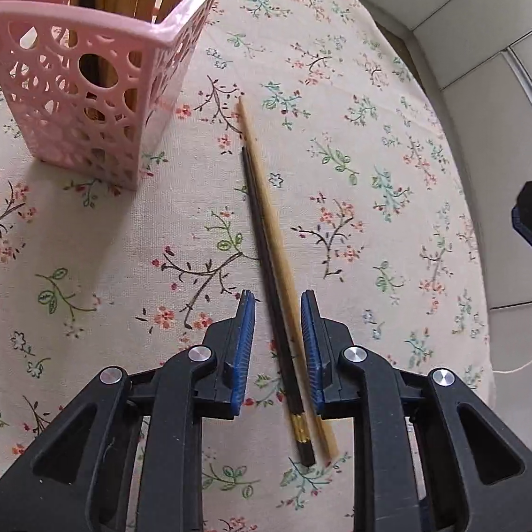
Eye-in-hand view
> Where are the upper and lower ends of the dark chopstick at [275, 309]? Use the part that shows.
[244, 147] and [310, 467]
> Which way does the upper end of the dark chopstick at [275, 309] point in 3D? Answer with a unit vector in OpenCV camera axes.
x=-0.19, y=-0.98, z=0.09
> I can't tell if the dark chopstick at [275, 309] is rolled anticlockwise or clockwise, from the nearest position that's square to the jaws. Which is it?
Anticlockwise
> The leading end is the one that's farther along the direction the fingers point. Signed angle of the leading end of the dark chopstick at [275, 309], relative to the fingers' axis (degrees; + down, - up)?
-63
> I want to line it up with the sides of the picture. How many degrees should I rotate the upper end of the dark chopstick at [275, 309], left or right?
Turn it right by 12°
